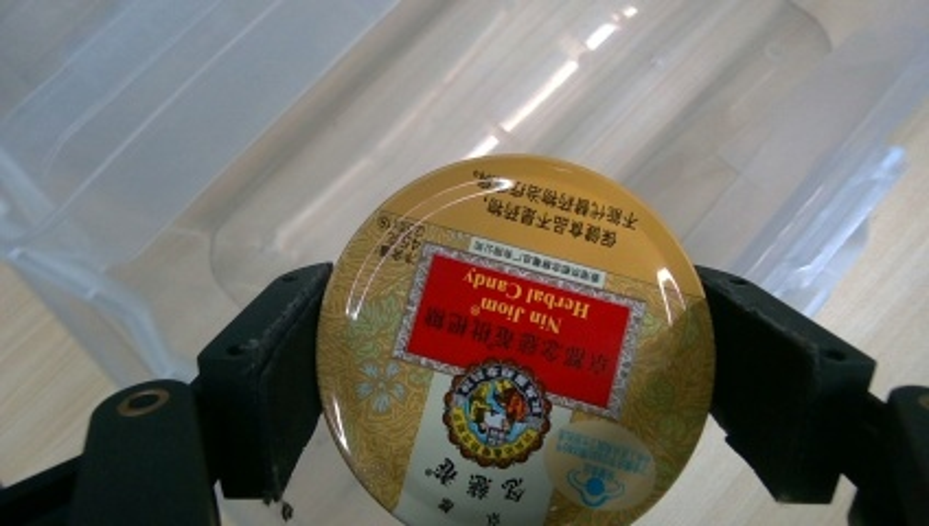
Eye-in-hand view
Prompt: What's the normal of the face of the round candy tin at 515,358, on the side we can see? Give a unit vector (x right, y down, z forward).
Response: x=0.00, y=-0.07, z=-1.00

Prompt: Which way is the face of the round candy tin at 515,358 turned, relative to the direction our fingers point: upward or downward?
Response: up

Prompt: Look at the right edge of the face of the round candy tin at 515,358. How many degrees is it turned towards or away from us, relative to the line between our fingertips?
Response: 0 degrees

